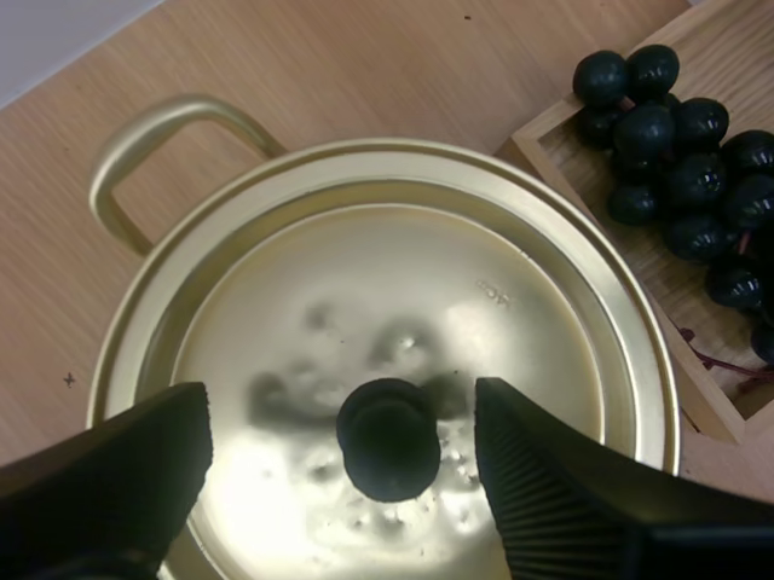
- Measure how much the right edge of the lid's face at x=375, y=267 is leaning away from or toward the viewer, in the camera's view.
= 0 deg
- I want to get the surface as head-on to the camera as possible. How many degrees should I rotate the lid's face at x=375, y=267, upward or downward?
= turn it downward by 8 deg
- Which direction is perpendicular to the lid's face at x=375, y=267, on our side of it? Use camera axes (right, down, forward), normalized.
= (0.02, -0.09, -1.00)
